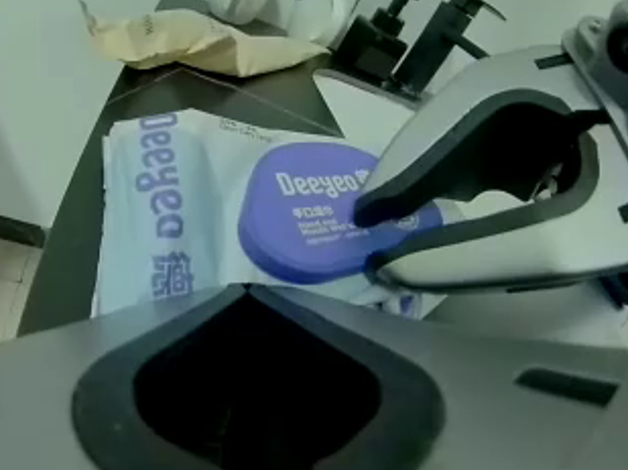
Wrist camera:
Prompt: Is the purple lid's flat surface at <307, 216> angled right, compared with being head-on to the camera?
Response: yes

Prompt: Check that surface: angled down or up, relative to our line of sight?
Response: up

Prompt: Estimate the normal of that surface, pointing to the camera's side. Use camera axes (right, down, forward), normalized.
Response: x=0.41, y=-0.54, z=-0.73

